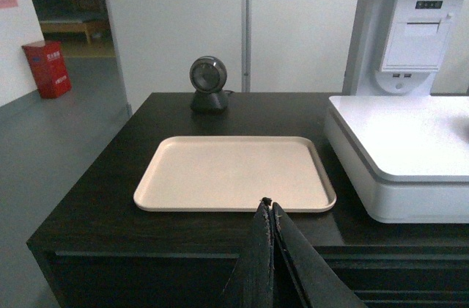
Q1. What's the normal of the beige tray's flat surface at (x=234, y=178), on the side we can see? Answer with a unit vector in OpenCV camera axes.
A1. [-0.03, -0.86, -0.50]

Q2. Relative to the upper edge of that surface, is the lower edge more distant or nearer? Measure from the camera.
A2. Nearer.

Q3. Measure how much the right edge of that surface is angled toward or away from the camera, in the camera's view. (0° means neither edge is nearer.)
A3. Toward by 3 degrees.

